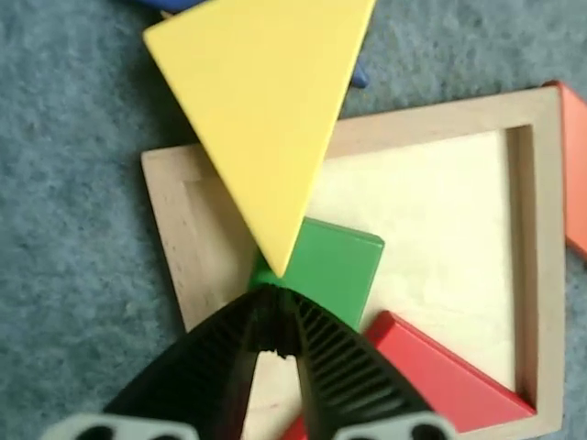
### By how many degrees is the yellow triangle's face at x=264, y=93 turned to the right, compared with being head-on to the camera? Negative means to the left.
0

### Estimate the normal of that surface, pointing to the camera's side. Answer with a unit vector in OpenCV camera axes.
[0.07, 0.21, -0.98]

